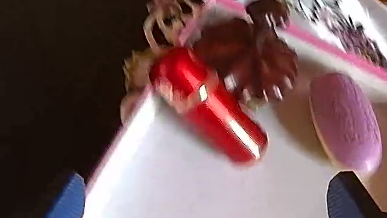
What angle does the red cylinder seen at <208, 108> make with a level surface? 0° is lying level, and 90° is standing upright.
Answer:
31°
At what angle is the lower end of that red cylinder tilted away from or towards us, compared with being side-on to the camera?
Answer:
away from us by 22°
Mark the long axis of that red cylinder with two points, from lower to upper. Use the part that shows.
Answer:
<259, 159> and <158, 56>
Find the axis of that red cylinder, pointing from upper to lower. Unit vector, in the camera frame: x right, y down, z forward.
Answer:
(0.66, 0.67, 0.34)
